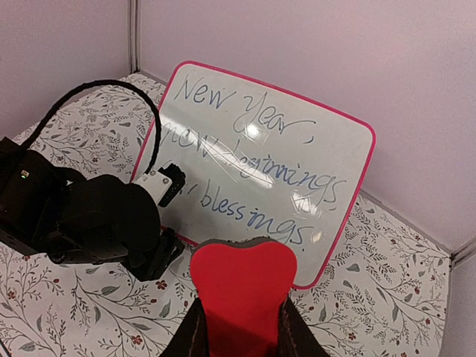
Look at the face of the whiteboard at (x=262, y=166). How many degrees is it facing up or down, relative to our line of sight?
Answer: up by 3°
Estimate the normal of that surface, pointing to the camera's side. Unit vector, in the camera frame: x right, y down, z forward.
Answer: [-0.16, 0.00, -0.99]
